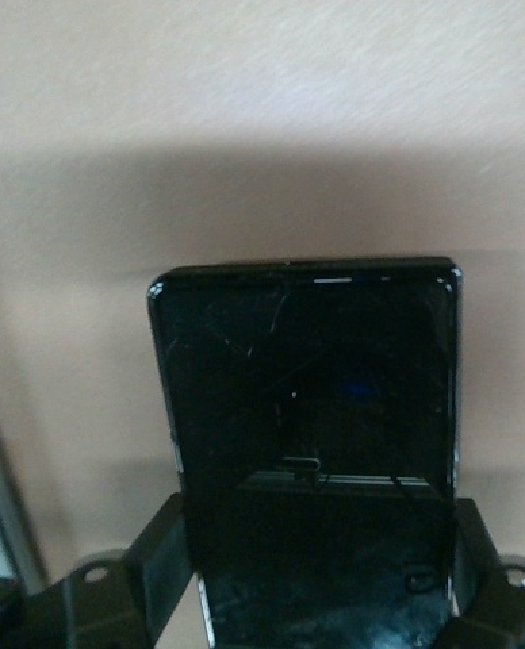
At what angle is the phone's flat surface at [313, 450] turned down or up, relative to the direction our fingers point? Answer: down by 10°
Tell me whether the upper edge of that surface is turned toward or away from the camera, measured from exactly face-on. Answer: toward
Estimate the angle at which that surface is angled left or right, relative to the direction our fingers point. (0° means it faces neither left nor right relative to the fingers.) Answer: left by 5°
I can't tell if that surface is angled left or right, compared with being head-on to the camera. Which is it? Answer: left
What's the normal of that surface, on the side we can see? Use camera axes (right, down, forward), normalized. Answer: x=-0.24, y=0.27, z=-0.93
